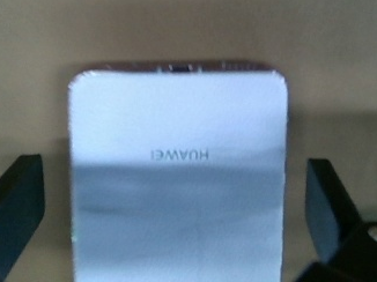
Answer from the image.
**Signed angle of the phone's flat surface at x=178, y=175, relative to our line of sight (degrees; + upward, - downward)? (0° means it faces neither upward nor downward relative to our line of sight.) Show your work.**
Normal (right, down, forward): x=0.05, y=0.37, z=-0.93
Result: -26

